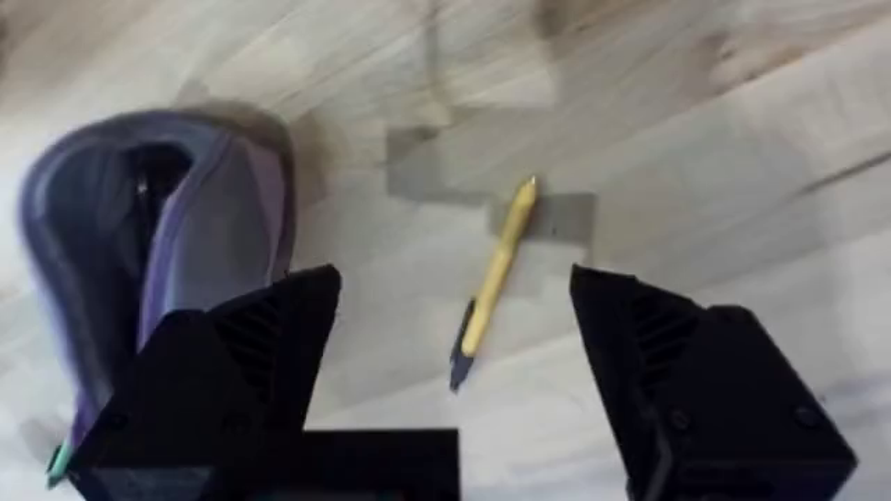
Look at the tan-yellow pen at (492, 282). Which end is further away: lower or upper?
The lower end
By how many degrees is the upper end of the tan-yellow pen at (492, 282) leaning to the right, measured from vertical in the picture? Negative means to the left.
22
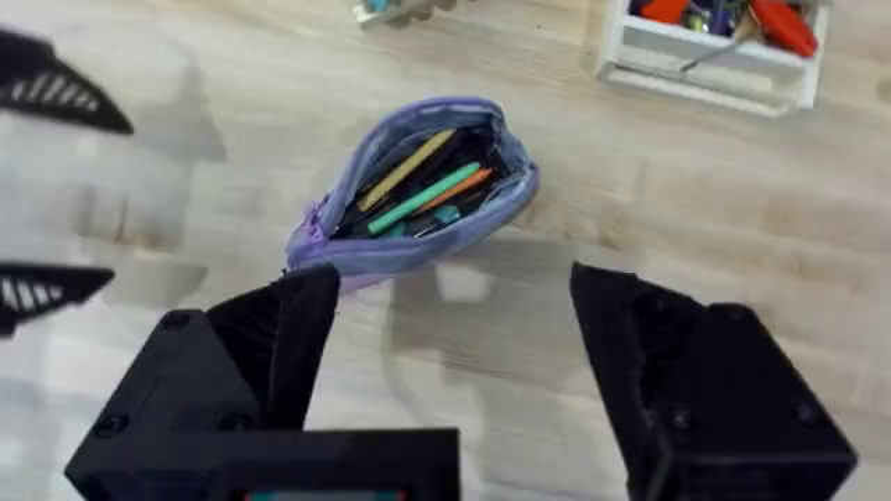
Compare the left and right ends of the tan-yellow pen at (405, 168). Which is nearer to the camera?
The left end
